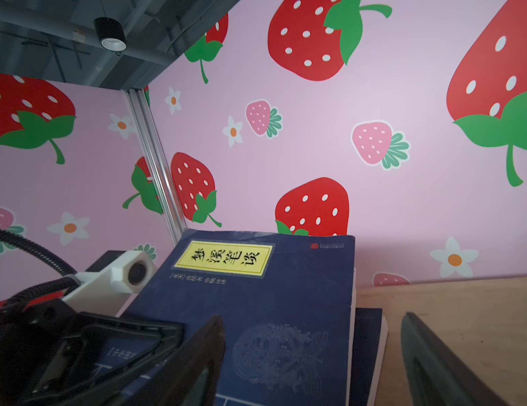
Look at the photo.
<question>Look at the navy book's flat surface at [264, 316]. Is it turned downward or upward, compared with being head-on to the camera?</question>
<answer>Upward.</answer>
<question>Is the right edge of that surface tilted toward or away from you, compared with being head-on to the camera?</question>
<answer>Toward me.</answer>
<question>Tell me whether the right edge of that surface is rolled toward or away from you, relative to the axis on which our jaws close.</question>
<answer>Toward me.</answer>
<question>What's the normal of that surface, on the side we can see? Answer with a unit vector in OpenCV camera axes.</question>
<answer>[-0.27, -0.76, -0.59]</answer>
